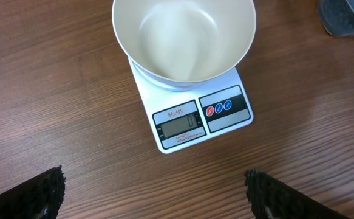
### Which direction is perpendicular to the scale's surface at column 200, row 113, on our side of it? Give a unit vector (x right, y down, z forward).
[0.14, -0.07, -0.99]

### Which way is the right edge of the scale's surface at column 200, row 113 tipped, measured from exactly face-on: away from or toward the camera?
away from the camera

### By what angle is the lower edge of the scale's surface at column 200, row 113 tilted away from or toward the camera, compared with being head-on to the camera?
toward the camera by 3°

